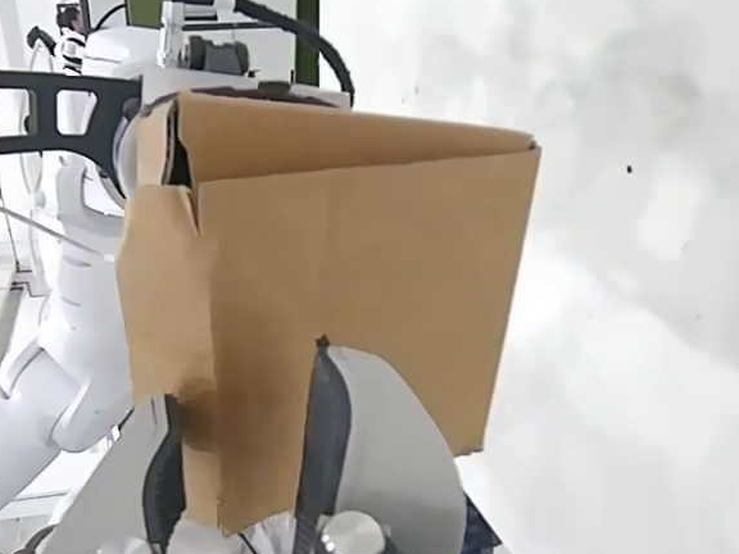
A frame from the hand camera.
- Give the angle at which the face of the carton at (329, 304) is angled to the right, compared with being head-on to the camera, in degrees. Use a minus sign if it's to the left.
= 31
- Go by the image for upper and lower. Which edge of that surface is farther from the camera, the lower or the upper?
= Lower.
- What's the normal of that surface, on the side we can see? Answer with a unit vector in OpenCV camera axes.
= x=0.55, y=0.21, z=-0.81
